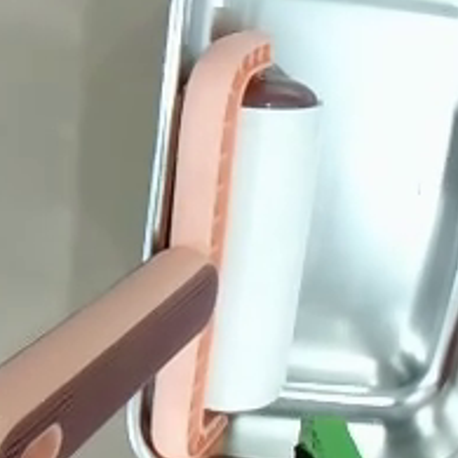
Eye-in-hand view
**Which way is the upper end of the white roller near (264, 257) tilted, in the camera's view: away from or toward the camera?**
toward

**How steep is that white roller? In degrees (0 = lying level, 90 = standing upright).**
2°

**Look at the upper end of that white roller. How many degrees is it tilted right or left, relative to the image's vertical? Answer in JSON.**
{"direction": "right", "degrees": 6}

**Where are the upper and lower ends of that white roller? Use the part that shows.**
(277, 100) and (245, 414)

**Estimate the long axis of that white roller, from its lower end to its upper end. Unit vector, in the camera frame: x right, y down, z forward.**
[0.08, -0.95, -0.30]

